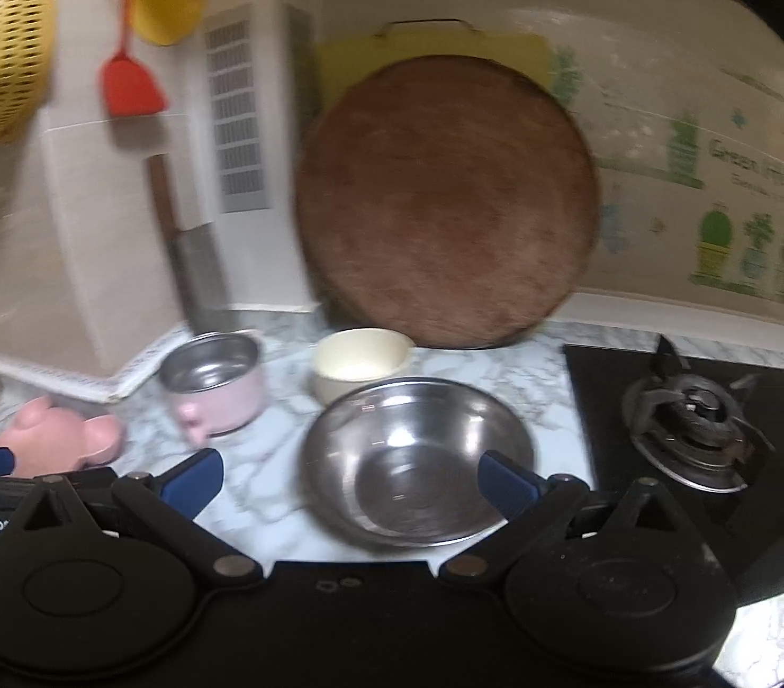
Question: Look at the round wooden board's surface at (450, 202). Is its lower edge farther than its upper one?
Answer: Yes

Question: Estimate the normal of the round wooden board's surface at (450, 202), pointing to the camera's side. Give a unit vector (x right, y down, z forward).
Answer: x=-0.14, y=0.52, z=-0.84

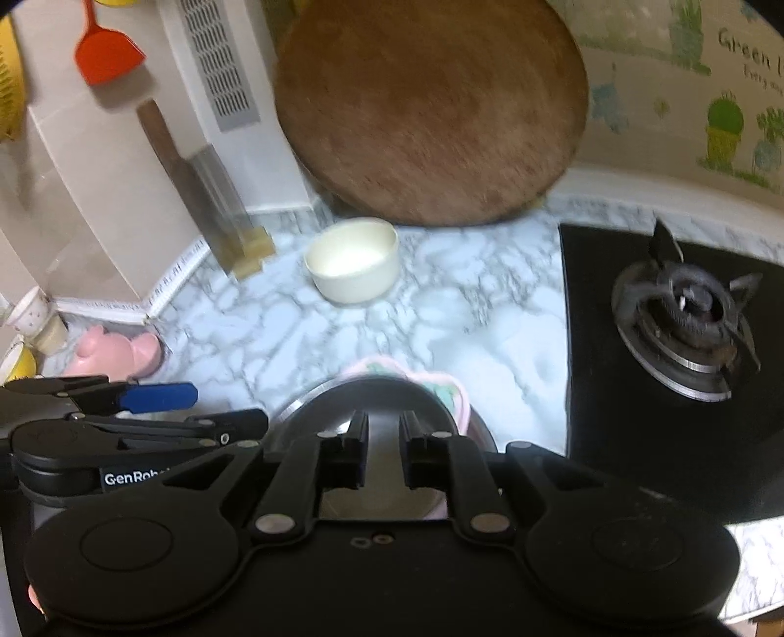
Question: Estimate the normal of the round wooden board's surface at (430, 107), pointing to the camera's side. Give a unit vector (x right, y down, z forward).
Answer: x=-0.20, y=0.76, z=-0.62

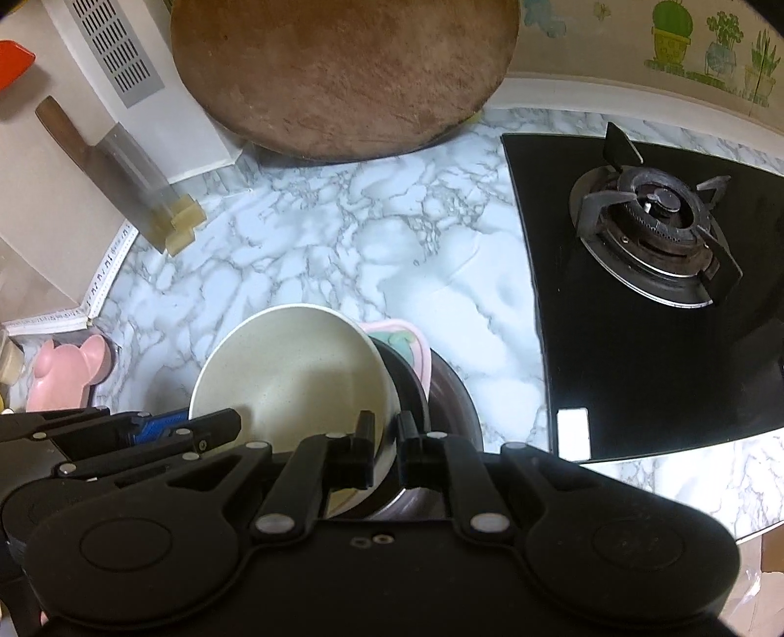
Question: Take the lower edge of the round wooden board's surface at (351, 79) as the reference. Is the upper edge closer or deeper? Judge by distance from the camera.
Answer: Closer

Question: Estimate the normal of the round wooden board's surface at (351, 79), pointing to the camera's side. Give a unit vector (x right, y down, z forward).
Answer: x=0.00, y=0.88, z=-0.47

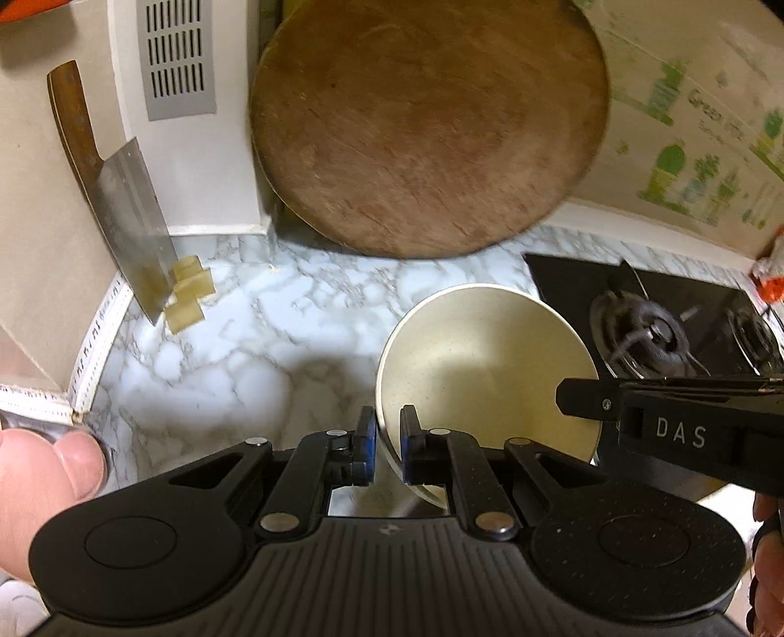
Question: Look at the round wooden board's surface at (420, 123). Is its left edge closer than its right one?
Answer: Yes

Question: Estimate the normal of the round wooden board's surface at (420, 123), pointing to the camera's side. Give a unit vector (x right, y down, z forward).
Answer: x=0.13, y=0.80, z=-0.59

